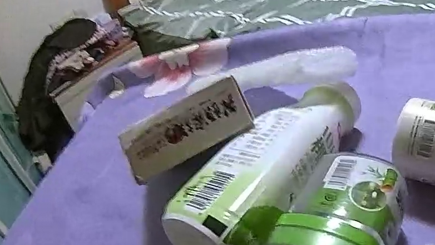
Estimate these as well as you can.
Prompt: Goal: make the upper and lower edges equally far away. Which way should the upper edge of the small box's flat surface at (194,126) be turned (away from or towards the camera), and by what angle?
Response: Turn it 4 degrees towards the camera.

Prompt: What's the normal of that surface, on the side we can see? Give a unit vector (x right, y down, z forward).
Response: (0.04, -0.08, -1.00)

